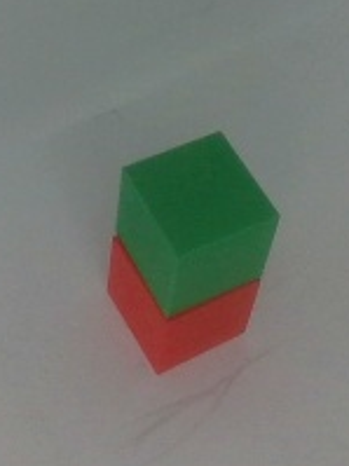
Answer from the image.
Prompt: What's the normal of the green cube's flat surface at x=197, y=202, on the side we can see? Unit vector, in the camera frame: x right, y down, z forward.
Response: (0.05, -0.56, -0.83)

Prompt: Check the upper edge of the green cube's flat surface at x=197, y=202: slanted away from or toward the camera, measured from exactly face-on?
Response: Away.

